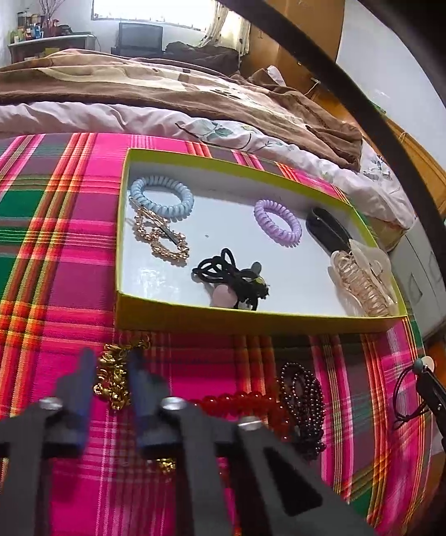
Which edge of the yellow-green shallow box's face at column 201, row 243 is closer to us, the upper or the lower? lower
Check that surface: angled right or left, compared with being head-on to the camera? right
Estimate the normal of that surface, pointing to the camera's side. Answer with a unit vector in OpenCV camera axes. [0.38, -0.59, -0.71]
